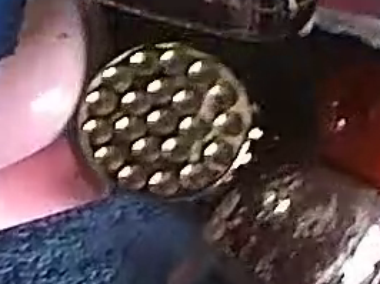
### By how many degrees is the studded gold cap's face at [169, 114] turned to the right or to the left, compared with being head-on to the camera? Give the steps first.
Normal (right, down, forward): x=-0.25, y=-0.06, z=-0.97
Result: 15° left

